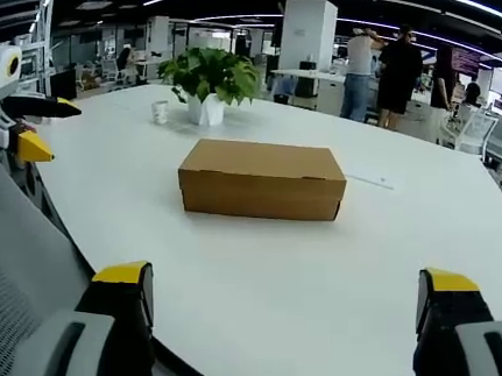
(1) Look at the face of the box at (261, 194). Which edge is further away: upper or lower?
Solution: the lower edge
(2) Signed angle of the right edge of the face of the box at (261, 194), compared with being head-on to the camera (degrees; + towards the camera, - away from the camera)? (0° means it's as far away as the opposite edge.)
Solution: 3
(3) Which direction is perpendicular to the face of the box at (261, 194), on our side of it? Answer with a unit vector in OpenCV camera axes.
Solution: [-0.08, 0.54, -0.84]
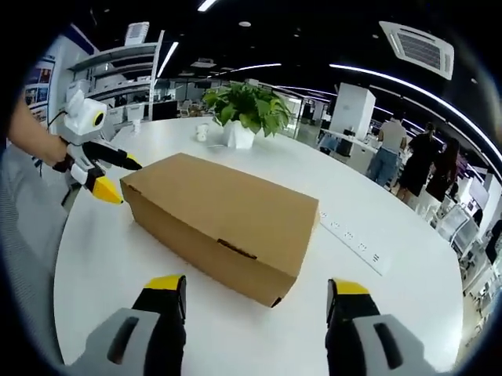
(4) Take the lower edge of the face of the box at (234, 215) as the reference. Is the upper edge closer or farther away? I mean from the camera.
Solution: farther away
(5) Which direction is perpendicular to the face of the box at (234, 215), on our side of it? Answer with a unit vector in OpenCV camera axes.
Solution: [0.14, -0.86, -0.49]
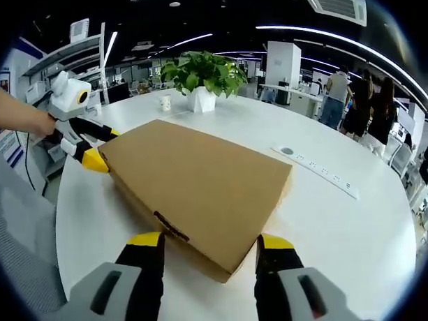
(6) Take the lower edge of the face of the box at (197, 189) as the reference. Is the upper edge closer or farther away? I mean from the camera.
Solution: farther away
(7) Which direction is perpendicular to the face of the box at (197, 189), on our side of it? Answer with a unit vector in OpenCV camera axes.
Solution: [0.01, -0.82, -0.58]
